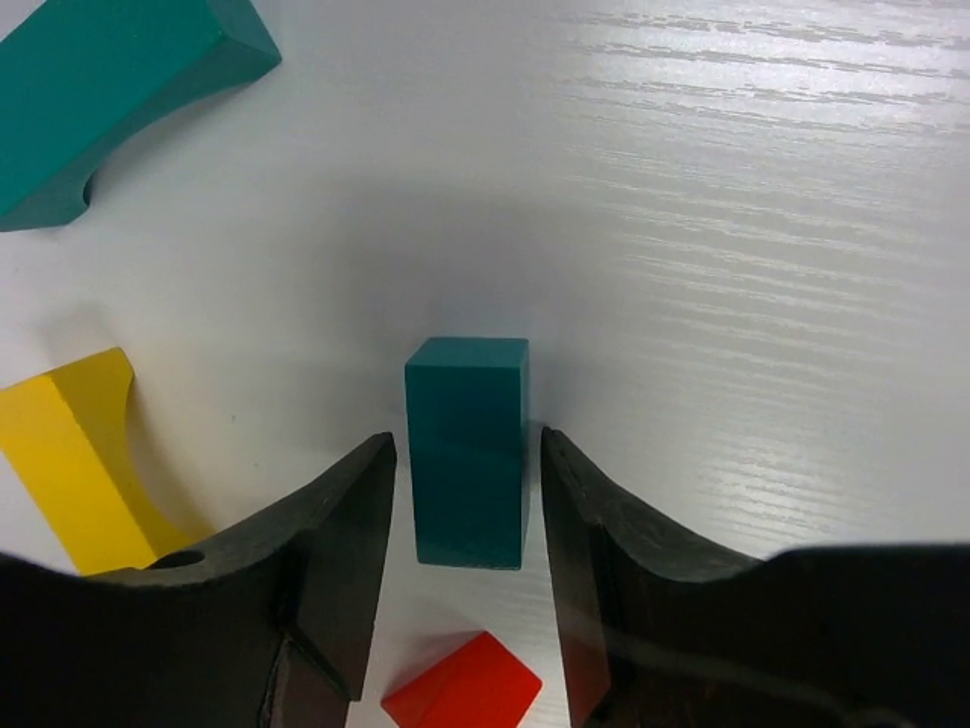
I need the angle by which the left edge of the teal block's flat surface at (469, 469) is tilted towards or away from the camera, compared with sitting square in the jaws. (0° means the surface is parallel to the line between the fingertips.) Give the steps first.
Normal (right, down, forward): [-0.14, 0.29, -0.95]
Line between the fingertips: [1.00, -0.01, -0.01]
Result: away by 7 degrees

